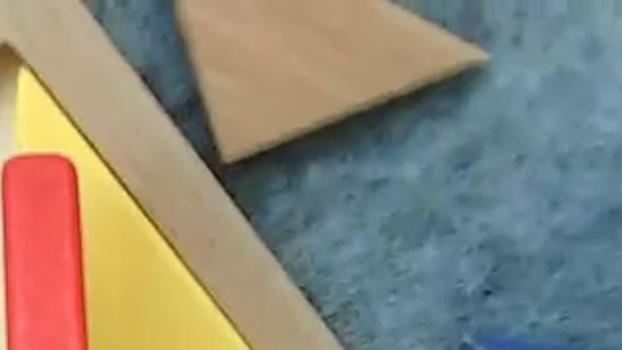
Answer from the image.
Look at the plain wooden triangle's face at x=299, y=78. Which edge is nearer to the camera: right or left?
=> Left.
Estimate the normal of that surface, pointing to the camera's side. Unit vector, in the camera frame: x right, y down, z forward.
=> x=0.20, y=0.14, z=-0.97
